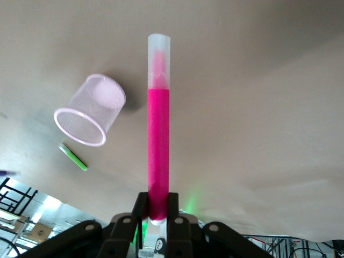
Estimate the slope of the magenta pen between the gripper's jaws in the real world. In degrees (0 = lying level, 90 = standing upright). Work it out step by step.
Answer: Ends: upper (x=159, y=34); lower (x=158, y=224)
Axis, lower to upper (right, down, forward): [0.01, -0.99, -0.10]
Up: [-0.26, 0.74, -0.62]
Result: 42 deg.
